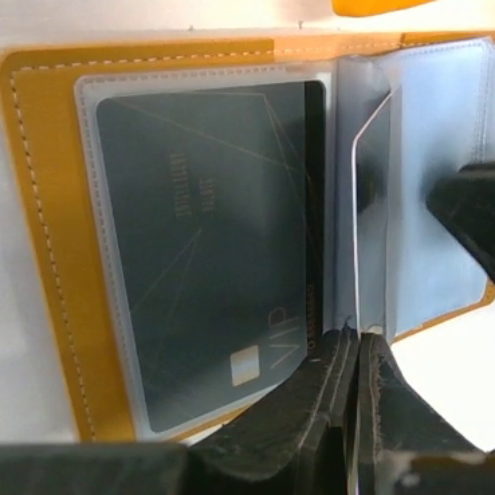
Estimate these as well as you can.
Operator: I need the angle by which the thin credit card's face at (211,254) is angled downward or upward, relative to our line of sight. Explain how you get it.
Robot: Normal (right, down, forward): [0.41, 0.32, -0.85]
Result: downward by 21 degrees
